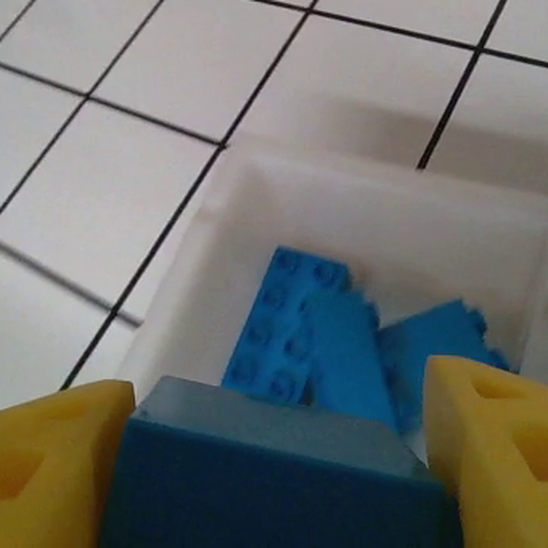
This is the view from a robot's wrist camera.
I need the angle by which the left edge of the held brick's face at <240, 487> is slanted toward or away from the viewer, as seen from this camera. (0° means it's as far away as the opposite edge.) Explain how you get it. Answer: Normal (right, down, forward): x=-0.03, y=0.00, z=-1.00
Result: 5 degrees away
